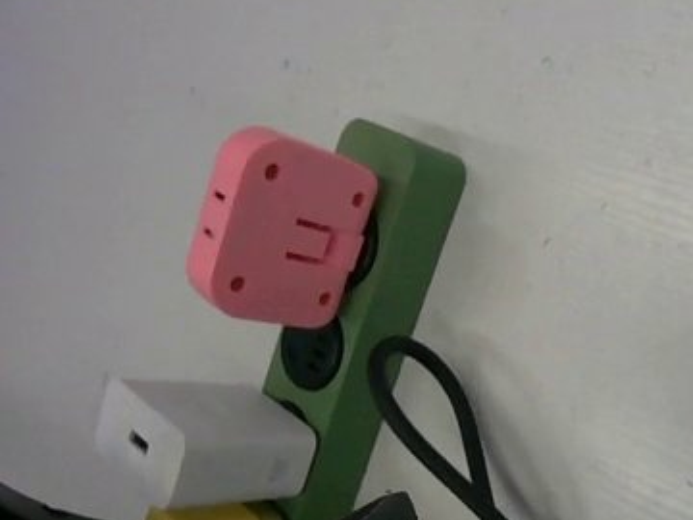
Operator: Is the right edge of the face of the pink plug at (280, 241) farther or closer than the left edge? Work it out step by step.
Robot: Normal (right, down, forward): [0.55, 0.31, -0.78]
Result: farther
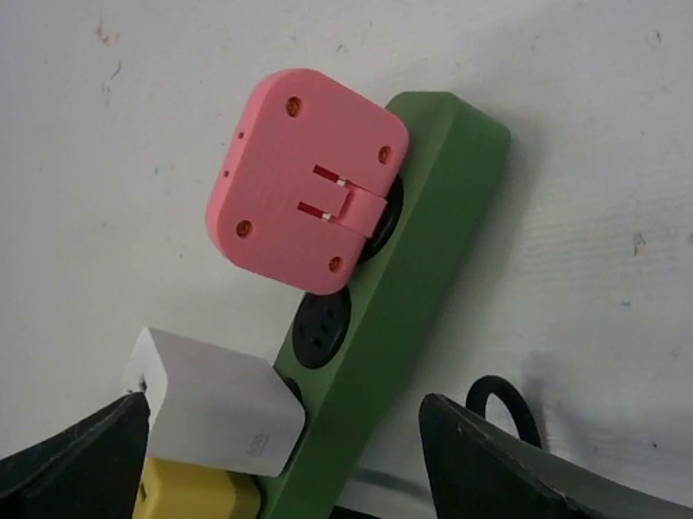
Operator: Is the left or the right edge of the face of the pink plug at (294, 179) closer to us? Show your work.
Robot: Normal (right, down, forward): [0.42, 0.30, -0.86]
Result: the left edge
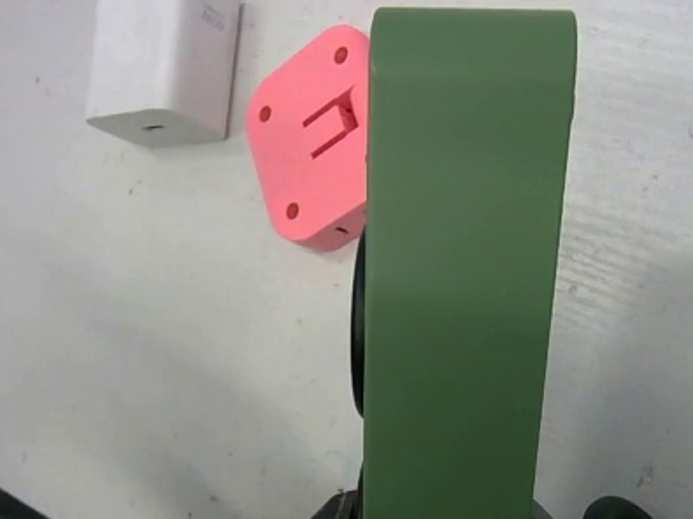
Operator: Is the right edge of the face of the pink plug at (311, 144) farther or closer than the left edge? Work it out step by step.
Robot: Normal (right, down, forward): [-0.61, -0.21, -0.77]
Result: closer
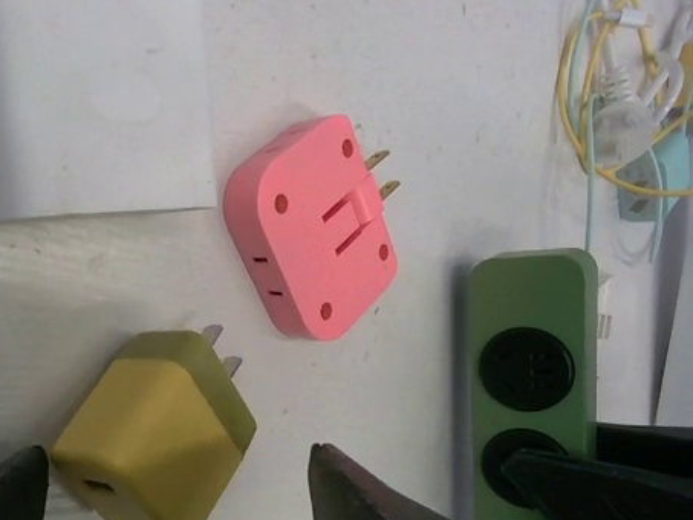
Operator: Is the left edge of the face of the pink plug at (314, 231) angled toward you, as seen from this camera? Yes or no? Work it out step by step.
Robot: Normal (right, down, forward): [0.77, 0.01, -0.63]
Result: yes
